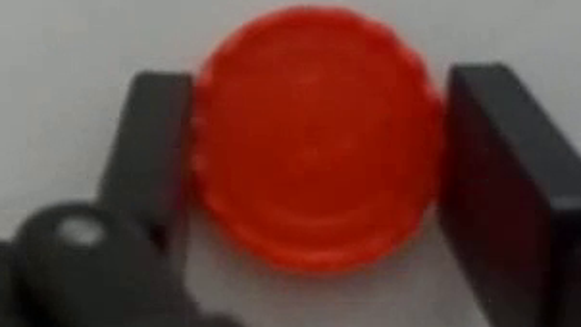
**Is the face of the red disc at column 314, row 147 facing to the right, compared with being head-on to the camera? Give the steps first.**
Normal (right, down, forward): x=0.20, y=0.01, z=-0.98
Result: yes

